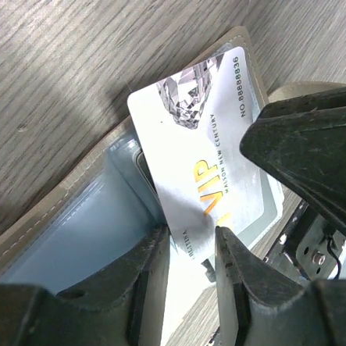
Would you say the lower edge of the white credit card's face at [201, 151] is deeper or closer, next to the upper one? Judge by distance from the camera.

deeper

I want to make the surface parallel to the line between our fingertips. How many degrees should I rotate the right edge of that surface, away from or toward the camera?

turn it toward the camera by 36°

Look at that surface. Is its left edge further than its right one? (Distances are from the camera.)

nope

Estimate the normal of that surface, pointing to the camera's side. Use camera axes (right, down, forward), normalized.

[0.55, 0.31, -0.78]

